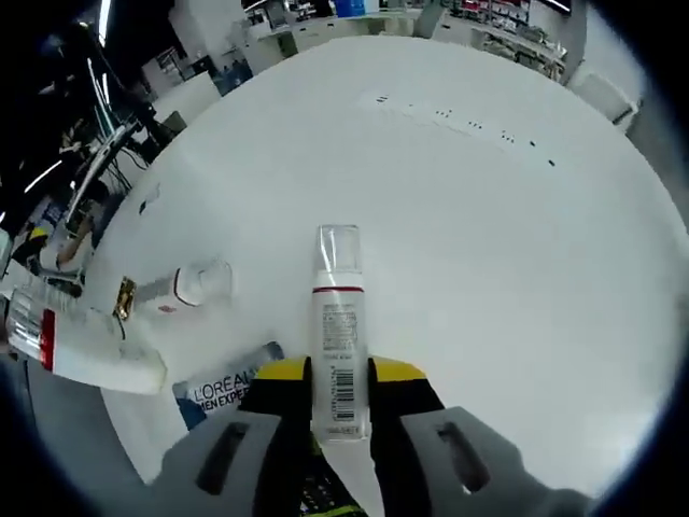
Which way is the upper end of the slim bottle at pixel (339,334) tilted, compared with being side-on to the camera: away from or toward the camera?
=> away
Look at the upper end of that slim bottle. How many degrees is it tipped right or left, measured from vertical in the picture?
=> left by 1 degree
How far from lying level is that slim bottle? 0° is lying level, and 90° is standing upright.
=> 2 degrees
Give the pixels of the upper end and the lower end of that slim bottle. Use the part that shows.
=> (337,224) and (341,443)
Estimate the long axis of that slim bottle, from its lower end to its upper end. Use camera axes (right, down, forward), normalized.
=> (-0.03, -0.88, 0.47)
